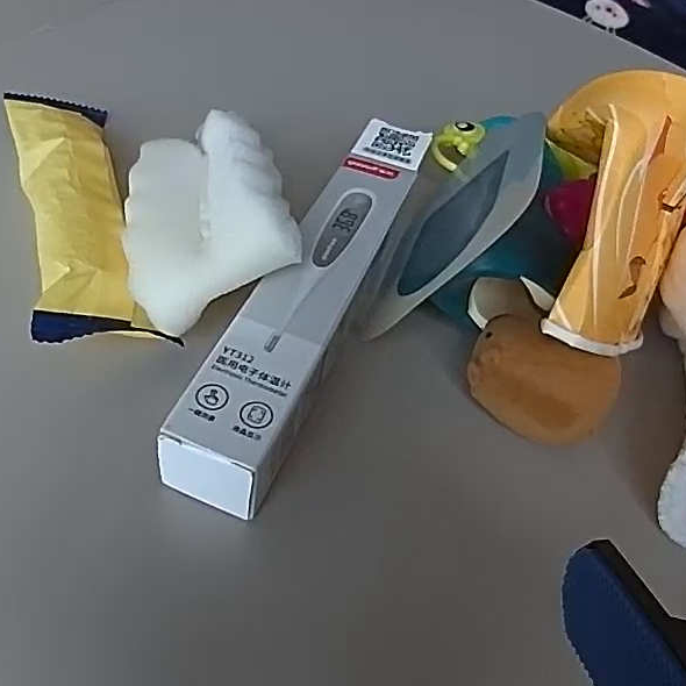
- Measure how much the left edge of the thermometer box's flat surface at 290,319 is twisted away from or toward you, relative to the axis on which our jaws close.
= 4° toward
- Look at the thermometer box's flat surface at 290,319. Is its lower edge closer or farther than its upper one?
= Closer
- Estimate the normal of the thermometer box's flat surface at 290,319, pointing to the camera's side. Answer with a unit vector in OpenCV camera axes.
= (0.16, -0.66, -0.74)
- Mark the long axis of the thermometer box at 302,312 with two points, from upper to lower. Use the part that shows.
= 409,123 and 194,501
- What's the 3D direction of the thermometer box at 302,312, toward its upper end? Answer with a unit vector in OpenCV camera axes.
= (0.33, -0.67, 0.67)
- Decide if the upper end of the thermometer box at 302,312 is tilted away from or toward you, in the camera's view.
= Away
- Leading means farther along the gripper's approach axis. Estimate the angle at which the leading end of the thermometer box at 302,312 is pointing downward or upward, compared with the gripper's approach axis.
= 34° up
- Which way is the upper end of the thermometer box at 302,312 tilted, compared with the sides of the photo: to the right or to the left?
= Right
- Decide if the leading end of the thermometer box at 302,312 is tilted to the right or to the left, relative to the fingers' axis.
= Right
